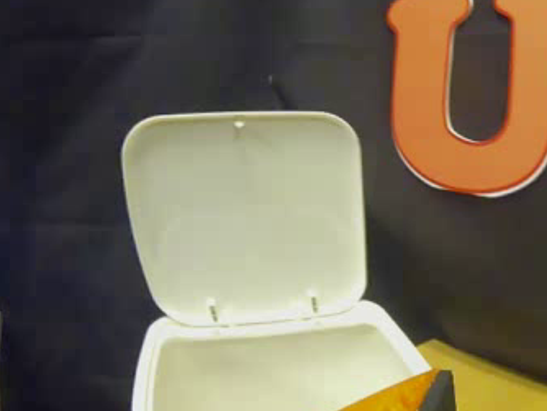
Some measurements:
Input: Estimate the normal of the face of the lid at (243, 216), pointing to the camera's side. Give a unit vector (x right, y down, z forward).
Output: (0.10, 0.31, -0.95)
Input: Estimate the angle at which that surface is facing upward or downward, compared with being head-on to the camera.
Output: down by 19°
